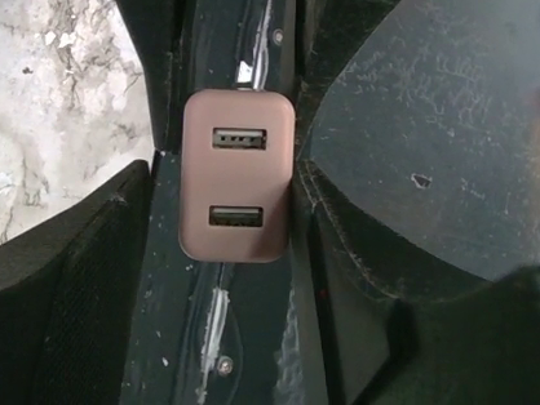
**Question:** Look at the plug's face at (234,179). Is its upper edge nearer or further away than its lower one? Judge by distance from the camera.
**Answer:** Nearer

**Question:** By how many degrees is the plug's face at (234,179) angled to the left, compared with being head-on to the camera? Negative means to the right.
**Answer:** -3

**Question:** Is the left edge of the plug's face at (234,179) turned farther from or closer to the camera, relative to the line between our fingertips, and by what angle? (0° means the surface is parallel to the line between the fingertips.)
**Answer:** Closer to the camera by 3°

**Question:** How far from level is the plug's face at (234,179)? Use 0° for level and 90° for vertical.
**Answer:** 30°

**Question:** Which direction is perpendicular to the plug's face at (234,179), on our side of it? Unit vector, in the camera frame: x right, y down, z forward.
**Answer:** (0.12, 0.21, -0.97)

